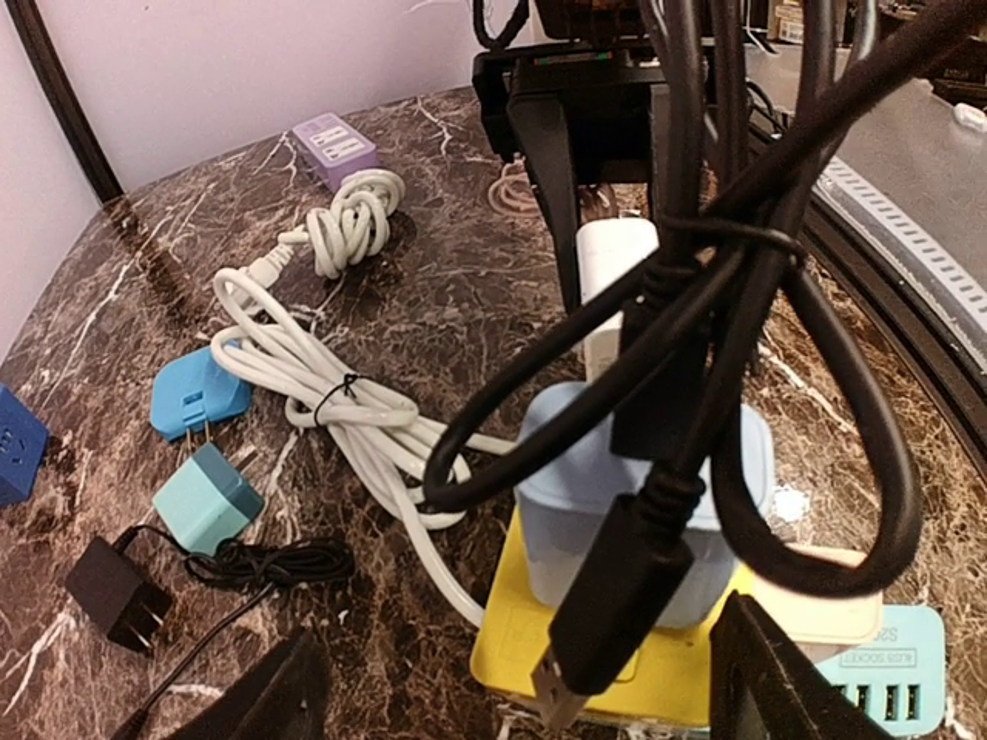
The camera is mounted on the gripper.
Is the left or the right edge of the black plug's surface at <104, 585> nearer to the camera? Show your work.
Normal (right, down, forward): [-0.12, -0.64, -0.76]
Result: Right
